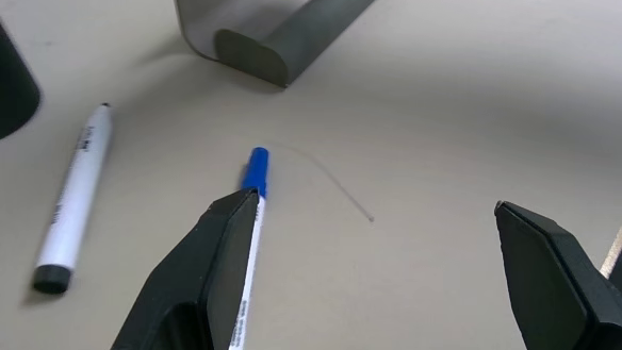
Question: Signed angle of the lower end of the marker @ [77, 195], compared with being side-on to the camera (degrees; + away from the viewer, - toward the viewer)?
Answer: -35

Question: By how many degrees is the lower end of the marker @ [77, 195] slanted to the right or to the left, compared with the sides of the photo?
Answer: to the left by 17°

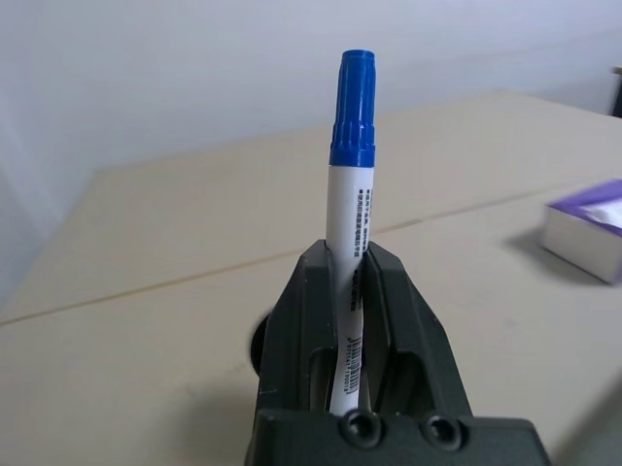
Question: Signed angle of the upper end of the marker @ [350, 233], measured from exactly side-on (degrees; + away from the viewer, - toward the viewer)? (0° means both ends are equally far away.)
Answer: -10

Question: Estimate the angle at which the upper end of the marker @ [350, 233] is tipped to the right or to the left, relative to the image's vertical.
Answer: 0°

